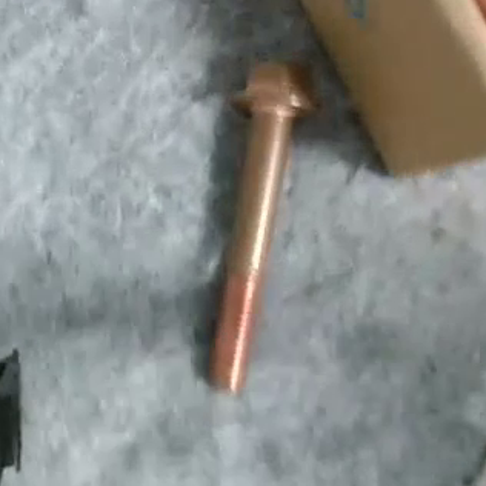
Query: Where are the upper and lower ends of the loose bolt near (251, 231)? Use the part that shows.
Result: (284, 63) and (221, 391)
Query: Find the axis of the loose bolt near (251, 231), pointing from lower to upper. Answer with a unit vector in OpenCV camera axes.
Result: [0.18, -0.98, 0.01]
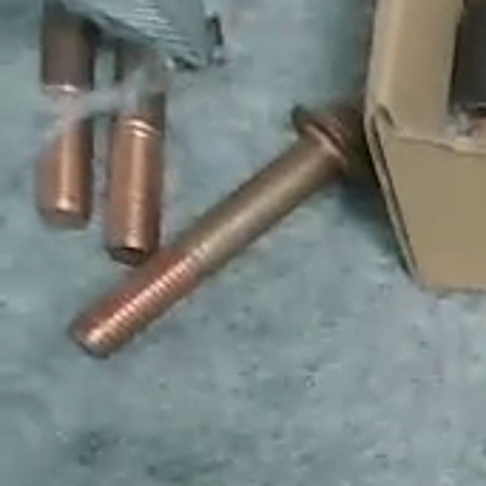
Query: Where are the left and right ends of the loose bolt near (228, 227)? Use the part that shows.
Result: (81, 347) and (368, 114)
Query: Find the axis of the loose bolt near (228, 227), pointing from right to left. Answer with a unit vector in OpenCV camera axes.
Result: [-0.72, 0.65, -0.23]
